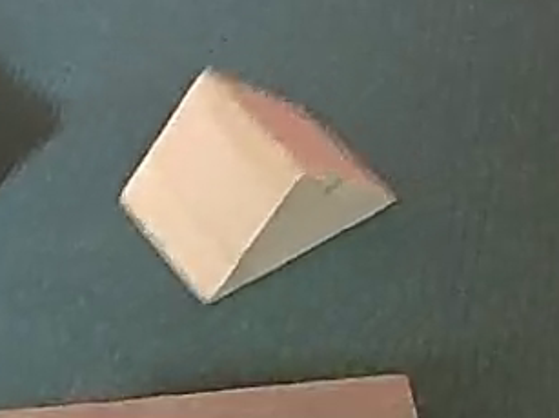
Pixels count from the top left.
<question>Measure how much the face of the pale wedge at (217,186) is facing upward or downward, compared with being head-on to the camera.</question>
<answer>upward by 10 degrees</answer>
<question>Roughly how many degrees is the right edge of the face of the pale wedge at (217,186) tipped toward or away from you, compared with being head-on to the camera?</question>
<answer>toward me by 40 degrees</answer>
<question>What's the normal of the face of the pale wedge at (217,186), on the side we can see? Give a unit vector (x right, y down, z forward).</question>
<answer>(-0.60, -0.12, -0.79)</answer>
